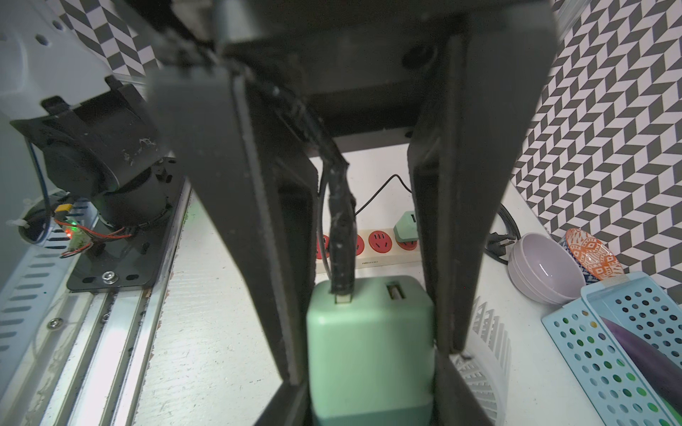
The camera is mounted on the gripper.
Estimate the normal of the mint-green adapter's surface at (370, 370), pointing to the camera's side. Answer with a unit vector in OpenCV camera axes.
[0.01, 0.04, -1.00]
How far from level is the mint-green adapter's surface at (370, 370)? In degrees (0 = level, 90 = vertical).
43 degrees
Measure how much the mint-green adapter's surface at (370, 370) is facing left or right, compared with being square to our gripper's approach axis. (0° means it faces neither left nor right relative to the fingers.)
right by 4 degrees
